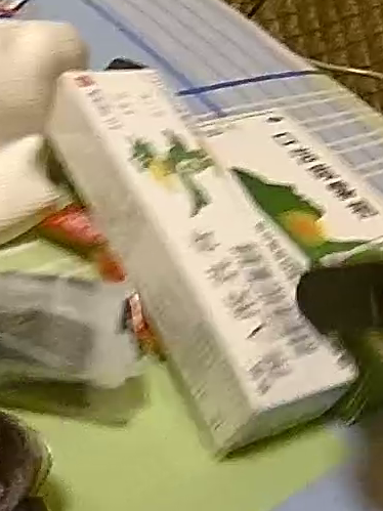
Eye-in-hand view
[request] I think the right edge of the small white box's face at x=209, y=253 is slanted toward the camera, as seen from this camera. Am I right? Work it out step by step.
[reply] Normal (right, down, forward): [0.38, -0.62, -0.69]
Result: no
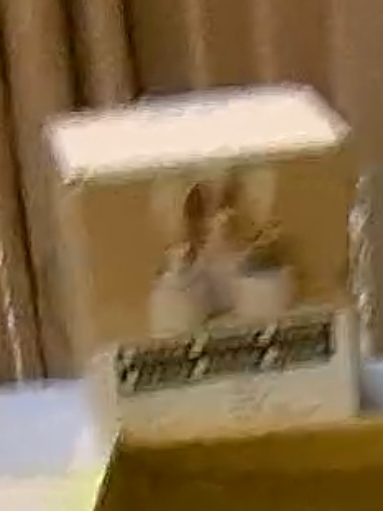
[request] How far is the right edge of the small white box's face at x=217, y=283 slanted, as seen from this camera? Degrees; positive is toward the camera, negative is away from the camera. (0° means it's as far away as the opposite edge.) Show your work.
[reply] Normal (right, down, forward): [0.18, 0.29, -0.94]
Result: -12
